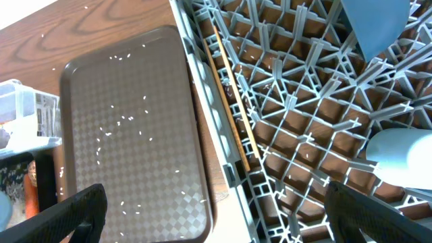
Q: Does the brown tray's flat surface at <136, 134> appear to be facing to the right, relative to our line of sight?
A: no
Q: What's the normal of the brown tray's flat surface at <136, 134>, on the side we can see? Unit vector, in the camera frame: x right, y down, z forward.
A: [-0.26, -0.11, -0.96]
